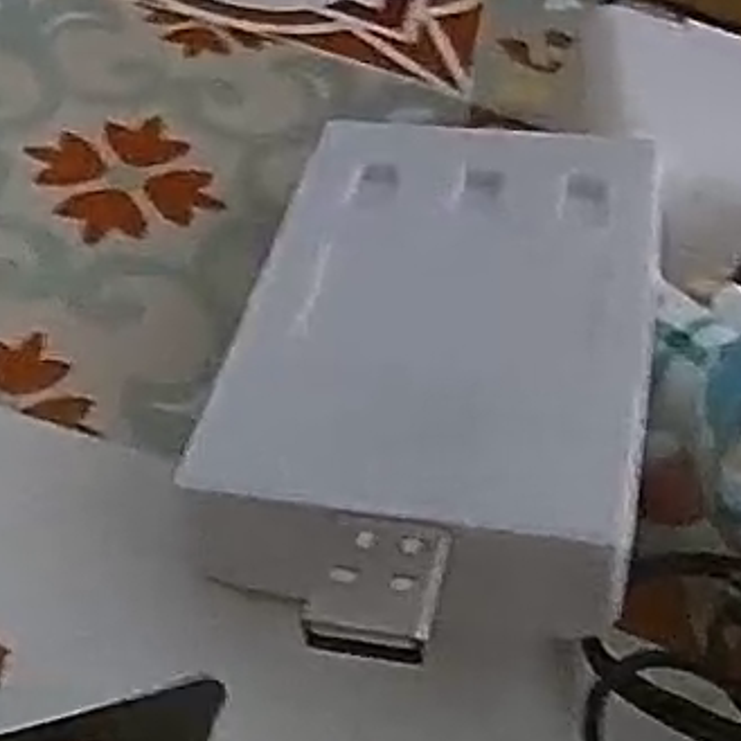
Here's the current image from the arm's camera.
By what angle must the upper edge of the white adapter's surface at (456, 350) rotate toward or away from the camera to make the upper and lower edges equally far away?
turn it toward the camera by 50 degrees
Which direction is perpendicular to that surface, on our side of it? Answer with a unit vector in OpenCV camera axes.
(-0.08, -0.75, -0.66)
